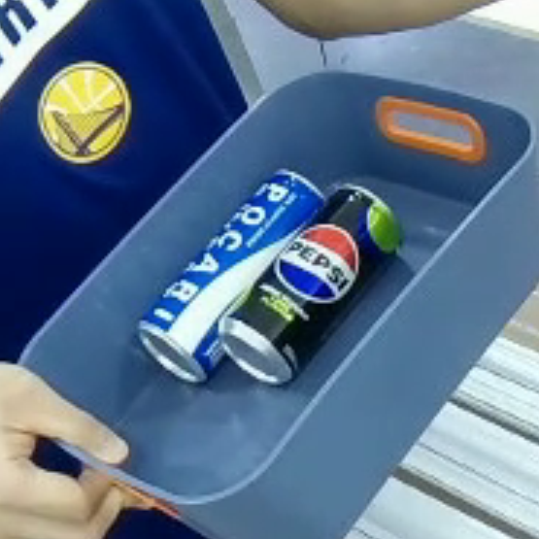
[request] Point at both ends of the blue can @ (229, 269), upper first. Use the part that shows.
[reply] (304, 176) and (157, 363)
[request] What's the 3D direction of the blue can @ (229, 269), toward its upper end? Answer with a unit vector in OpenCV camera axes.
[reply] (0.58, -0.74, 0.34)
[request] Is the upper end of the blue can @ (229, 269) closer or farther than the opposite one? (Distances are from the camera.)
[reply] Farther
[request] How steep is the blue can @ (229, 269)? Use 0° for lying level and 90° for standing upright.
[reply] 3°
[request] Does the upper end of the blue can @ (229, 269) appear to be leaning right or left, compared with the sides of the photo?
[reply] Right
